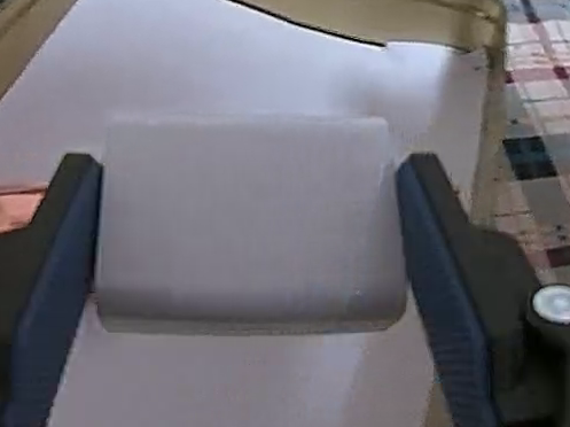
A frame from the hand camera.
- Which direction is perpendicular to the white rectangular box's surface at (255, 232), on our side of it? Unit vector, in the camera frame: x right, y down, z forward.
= x=0.11, y=-0.32, z=-0.94
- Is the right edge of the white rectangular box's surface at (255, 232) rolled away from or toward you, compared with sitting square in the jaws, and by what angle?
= 3° away
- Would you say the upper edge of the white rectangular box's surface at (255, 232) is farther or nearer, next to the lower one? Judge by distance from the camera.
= Farther
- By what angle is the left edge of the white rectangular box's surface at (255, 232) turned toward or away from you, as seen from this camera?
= 4° toward
